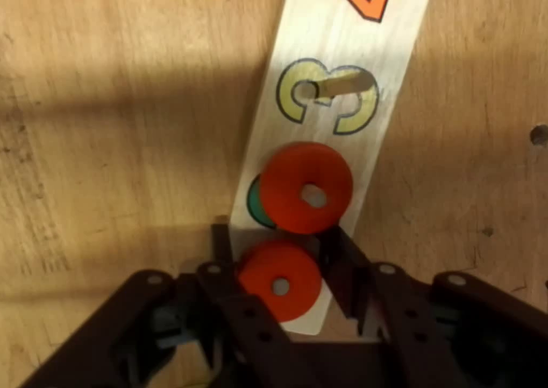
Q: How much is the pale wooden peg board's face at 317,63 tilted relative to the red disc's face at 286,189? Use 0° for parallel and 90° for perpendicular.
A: 8°.
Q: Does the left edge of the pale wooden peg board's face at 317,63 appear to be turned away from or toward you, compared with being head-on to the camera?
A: Toward me.
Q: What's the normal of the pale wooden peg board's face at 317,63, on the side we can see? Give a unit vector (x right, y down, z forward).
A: x=0.25, y=0.19, z=-0.95
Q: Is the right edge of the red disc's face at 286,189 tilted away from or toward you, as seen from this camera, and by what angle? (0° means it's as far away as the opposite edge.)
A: 9° away from me.
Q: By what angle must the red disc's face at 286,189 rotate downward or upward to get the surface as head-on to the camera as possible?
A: Turn it 8° upward.
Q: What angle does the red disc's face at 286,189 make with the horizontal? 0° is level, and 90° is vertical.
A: 8°.
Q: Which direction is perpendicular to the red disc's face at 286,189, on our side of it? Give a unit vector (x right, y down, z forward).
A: x=0.12, y=0.14, z=-0.98
